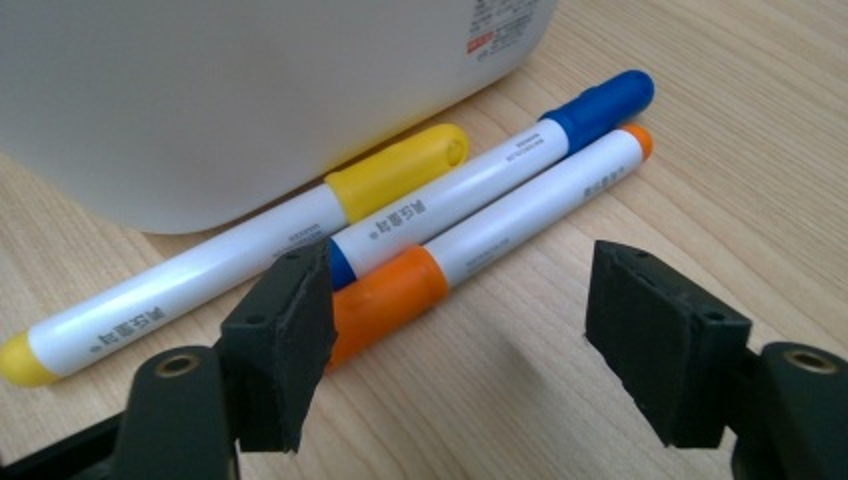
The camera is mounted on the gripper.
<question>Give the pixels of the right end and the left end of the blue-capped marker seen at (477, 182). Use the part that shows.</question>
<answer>(651, 80) and (325, 271)</answer>
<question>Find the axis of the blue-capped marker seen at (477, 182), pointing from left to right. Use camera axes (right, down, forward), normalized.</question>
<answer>[0.82, -0.50, 0.29]</answer>
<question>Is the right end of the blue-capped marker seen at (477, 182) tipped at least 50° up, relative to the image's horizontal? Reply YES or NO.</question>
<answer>NO</answer>
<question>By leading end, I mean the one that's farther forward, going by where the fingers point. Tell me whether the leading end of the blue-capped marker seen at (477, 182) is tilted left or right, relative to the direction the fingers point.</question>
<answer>Right.</answer>
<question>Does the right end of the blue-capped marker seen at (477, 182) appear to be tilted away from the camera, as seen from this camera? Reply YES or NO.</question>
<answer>YES</answer>
